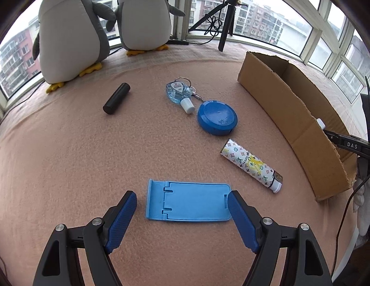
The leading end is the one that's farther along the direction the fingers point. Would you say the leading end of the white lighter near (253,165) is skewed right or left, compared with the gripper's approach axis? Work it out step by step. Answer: Ends: left (224,145); right (281,187)
Axis, right to left (right, down, forward): x=-0.80, y=-0.54, z=0.24
Fingers: x=-0.03, y=-0.19, z=0.98
Result: left
